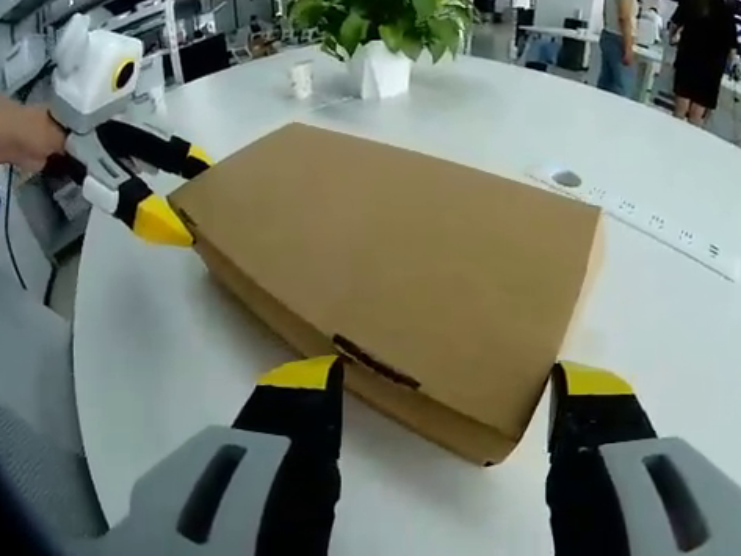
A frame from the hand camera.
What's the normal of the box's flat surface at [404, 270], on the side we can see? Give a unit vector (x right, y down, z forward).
(-0.16, -0.65, -0.74)
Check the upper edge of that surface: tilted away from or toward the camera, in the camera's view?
away from the camera
